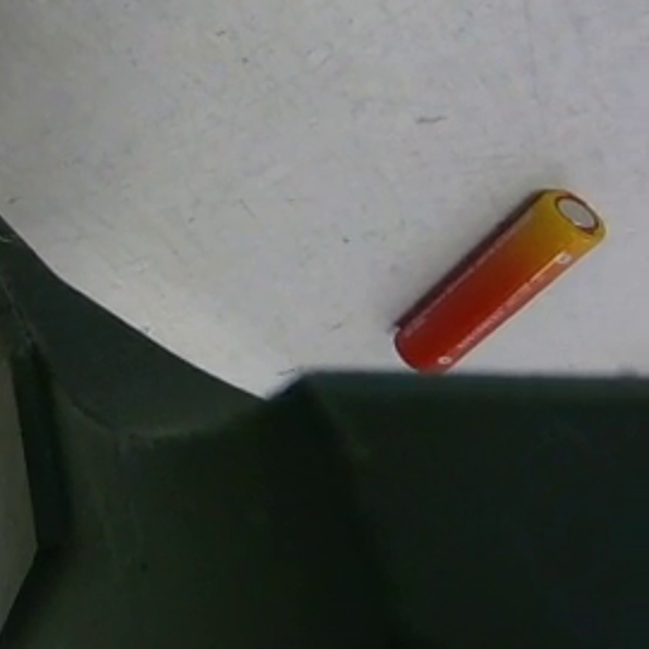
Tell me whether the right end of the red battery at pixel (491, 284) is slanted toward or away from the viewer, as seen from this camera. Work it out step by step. Ends: right (584, 201); left (403, 362)
Axis, left to right (right, down, forward): [0.52, -0.57, -0.63]
Result: toward
